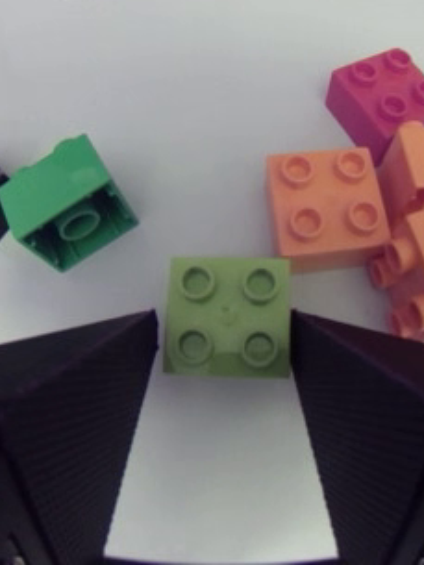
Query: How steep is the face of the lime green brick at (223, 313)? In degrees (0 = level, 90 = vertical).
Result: 9 degrees
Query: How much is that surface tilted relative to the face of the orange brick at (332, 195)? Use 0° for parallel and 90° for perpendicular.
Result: 8 degrees
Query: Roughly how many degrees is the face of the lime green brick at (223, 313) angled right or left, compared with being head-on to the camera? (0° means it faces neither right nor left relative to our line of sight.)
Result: 4 degrees left
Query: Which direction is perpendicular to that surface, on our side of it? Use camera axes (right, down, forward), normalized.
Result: (-0.09, -0.10, -0.99)
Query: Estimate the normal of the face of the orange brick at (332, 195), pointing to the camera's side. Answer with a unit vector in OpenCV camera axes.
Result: (-0.11, -0.24, -0.97)
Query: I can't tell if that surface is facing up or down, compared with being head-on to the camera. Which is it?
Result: Up
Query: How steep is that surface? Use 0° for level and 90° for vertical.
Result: 1 degree
